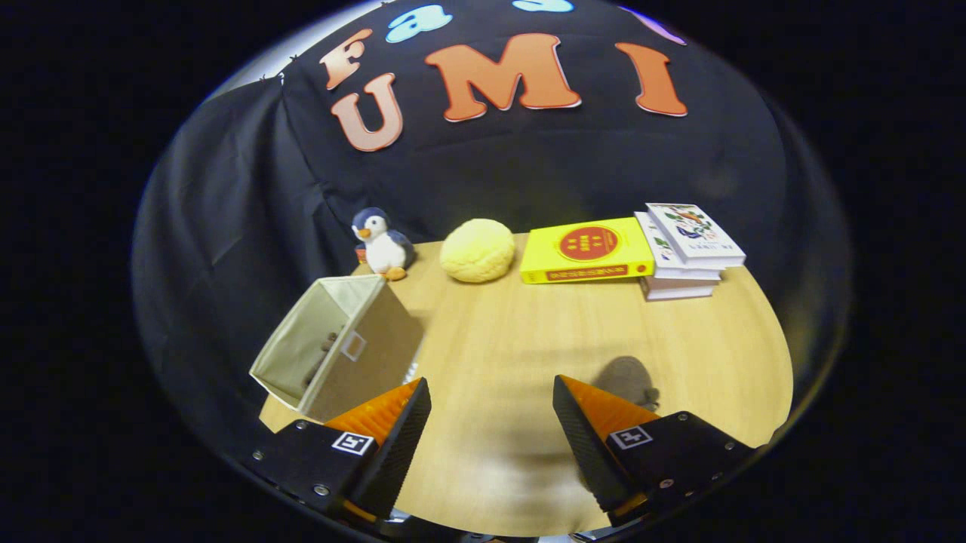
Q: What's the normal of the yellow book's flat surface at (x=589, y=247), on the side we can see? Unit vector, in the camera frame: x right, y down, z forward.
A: [-0.36, -0.74, -0.56]
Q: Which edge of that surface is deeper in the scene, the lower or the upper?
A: upper
